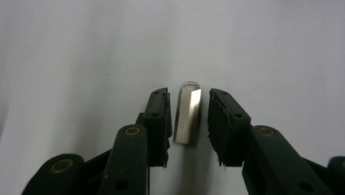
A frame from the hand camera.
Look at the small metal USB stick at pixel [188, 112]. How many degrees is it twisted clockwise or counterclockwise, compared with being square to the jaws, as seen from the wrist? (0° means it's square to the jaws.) Clockwise by 7°.
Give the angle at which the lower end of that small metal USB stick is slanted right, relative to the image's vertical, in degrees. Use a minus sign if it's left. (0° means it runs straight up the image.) -6
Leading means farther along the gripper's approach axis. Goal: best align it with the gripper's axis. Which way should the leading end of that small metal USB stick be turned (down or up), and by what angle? Turn it down by 62°.
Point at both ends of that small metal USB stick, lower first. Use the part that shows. [185, 144] and [191, 81]
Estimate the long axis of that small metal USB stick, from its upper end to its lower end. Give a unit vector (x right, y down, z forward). [-0.12, 0.98, -0.19]
